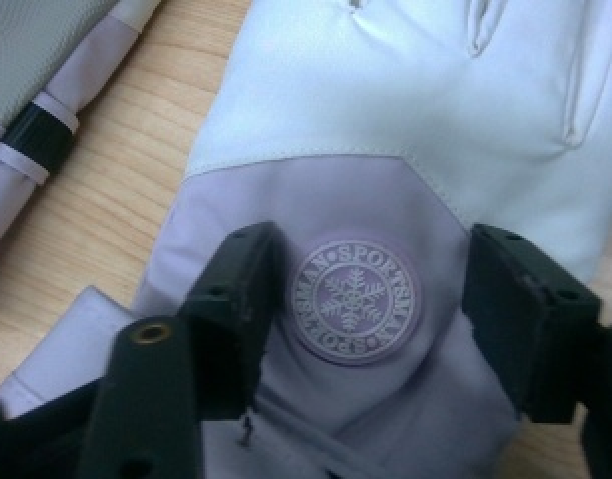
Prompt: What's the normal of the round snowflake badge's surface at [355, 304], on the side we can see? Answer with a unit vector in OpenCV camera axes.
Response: (-0.13, -0.02, -0.99)

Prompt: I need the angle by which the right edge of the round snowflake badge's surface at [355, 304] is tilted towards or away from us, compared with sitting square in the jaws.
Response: Towards us by 5°

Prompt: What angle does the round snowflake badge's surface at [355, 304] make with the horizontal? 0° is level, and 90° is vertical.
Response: 19°

